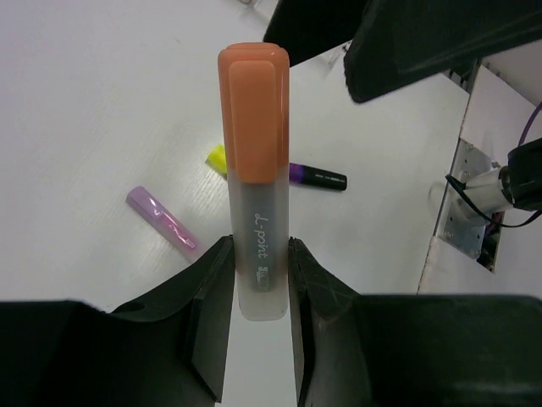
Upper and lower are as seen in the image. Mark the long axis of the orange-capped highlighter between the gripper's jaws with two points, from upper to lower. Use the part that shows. (252, 43) and (263, 320)
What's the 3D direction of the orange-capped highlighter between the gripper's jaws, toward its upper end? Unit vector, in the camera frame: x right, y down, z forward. x=-0.02, y=-0.88, z=-0.48
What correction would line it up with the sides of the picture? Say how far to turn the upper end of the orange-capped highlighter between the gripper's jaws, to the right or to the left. turn it to the right by 2°
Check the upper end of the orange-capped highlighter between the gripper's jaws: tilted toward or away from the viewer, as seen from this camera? toward the viewer
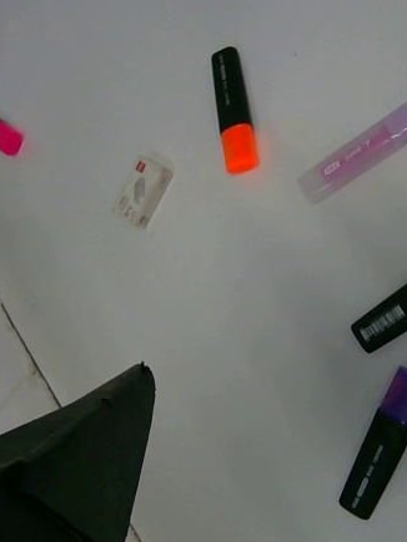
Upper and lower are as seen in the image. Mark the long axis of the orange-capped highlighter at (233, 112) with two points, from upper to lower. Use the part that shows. (223, 47) and (243, 173)
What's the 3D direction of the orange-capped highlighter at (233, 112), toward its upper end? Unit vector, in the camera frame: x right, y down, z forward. x=-0.13, y=-0.95, z=0.27
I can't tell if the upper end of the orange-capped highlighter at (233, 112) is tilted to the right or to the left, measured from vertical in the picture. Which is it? to the left
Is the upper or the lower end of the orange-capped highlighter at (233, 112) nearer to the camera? the lower end
